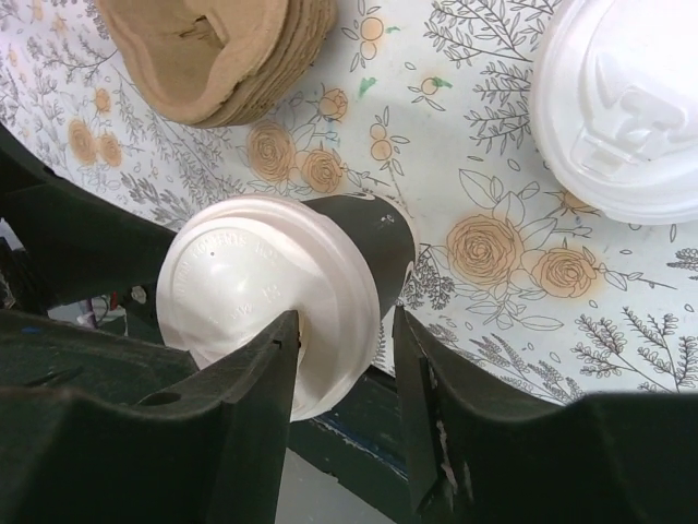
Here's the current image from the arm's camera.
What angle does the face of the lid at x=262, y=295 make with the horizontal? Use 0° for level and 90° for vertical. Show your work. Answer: Normal (right, down, forward): [-0.38, 0.15, -0.91]
Up: [-0.50, 0.33, -0.80]
Result: 14°
